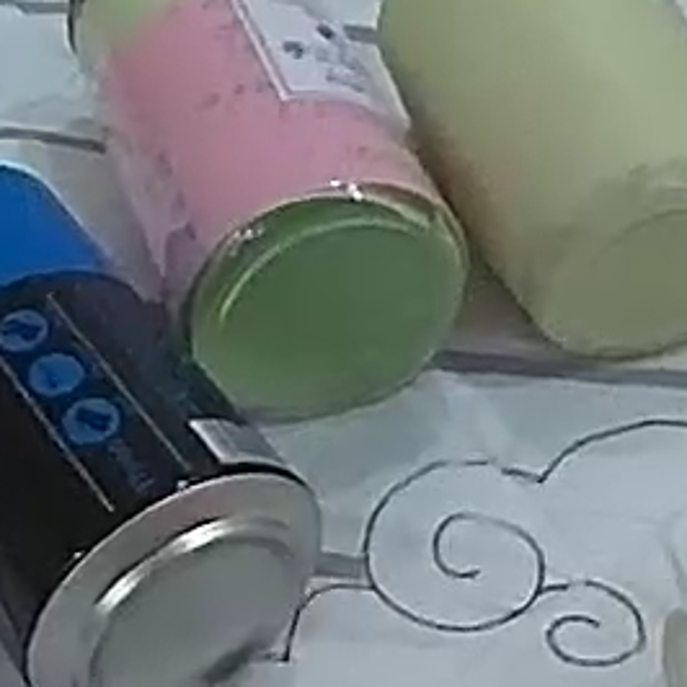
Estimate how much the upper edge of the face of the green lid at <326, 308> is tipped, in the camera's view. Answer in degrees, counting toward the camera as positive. 39
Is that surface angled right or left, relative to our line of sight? Right.
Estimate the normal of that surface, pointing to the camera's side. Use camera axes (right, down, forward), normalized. (0.29, 0.62, -0.73)
